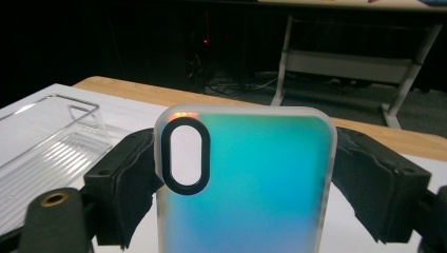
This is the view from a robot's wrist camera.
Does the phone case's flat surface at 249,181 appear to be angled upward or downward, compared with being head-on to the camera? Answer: down
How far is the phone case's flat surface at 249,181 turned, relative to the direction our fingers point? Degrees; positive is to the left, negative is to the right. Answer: 0
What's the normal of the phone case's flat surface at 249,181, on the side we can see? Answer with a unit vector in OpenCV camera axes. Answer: [0.01, 0.23, -0.97]
